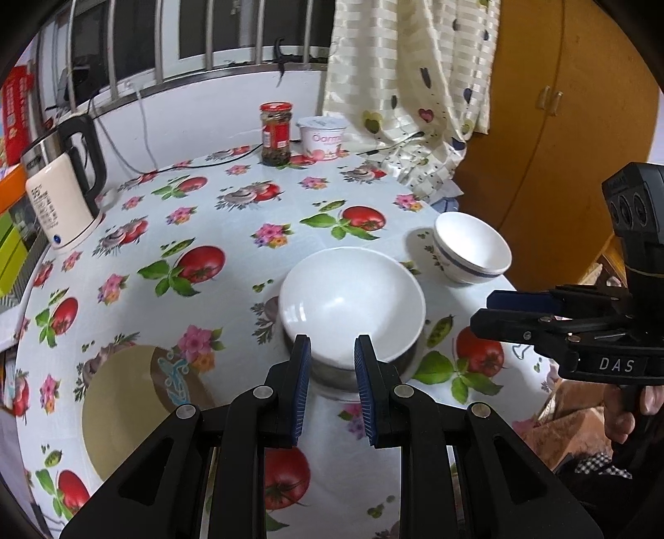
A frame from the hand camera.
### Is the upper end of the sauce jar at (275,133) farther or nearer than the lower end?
Nearer.

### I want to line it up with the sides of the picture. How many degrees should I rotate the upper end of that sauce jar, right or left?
Turn it 2 degrees left.

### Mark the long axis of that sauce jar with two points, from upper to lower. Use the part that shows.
(277,102) and (275,166)

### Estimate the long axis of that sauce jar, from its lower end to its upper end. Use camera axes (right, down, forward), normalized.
(0.13, -0.67, -0.73)

